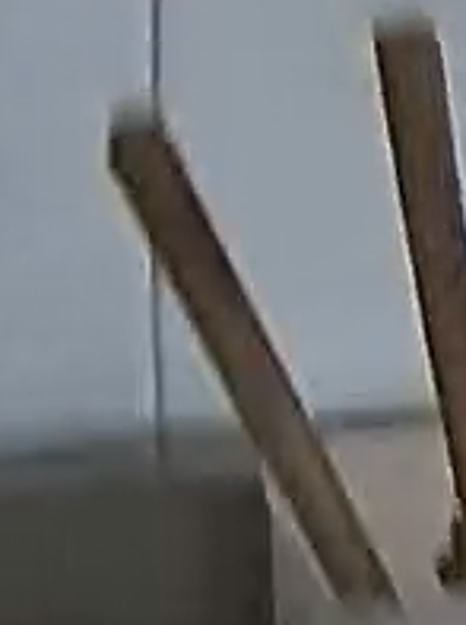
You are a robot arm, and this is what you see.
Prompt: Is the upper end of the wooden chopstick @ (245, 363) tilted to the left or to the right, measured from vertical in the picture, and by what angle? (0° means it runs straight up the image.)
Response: 27° to the left

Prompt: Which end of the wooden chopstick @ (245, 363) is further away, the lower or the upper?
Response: The lower end

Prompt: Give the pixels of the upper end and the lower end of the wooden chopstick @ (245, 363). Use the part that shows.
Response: (124, 116) and (374, 609)

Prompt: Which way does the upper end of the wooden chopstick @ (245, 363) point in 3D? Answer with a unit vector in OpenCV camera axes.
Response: x=-0.36, y=-0.70, z=-0.61

